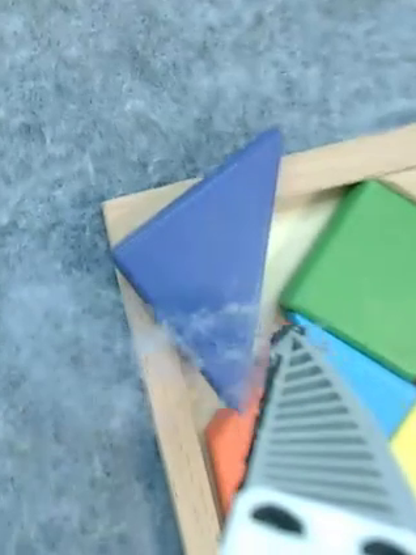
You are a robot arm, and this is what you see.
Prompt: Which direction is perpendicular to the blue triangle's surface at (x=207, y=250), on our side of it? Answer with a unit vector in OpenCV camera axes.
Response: (0.21, 0.14, -0.97)

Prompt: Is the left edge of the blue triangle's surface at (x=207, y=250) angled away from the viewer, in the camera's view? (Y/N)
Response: N

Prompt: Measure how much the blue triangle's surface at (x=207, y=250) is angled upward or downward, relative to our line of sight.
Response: Down by 5°.

